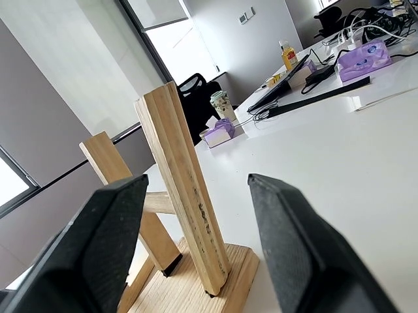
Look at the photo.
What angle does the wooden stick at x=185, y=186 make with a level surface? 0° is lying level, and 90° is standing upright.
74 deg
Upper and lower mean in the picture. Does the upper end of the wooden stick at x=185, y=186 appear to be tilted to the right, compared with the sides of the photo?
nope
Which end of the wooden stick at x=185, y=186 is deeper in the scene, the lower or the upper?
the lower end
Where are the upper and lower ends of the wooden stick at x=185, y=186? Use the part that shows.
x=153, y=87 and x=220, y=293
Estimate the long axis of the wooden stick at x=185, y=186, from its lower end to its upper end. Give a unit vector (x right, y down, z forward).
x=-0.25, y=-0.93, z=-0.25
